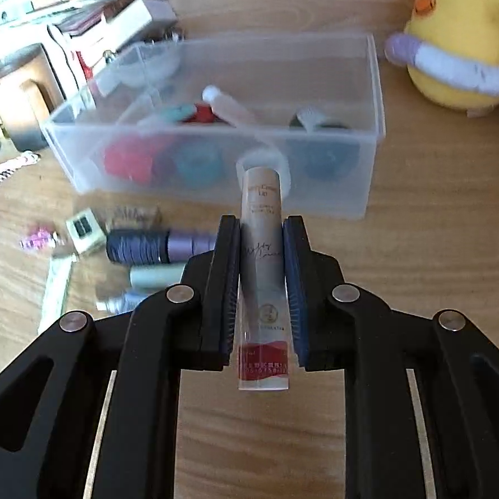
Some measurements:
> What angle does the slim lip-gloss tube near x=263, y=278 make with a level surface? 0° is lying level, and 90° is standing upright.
12 deg
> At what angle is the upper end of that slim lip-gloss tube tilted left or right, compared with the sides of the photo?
left by 2 deg
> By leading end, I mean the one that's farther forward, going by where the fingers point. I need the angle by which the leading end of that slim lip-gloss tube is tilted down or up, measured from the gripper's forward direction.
up by 34 deg
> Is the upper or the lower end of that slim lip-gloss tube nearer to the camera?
lower
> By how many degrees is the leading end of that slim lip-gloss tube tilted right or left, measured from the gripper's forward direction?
left by 1 deg
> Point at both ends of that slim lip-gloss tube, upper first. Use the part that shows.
x=259, y=164 and x=266, y=391
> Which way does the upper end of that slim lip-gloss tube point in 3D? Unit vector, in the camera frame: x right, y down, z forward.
(-0.01, -0.92, 0.40)
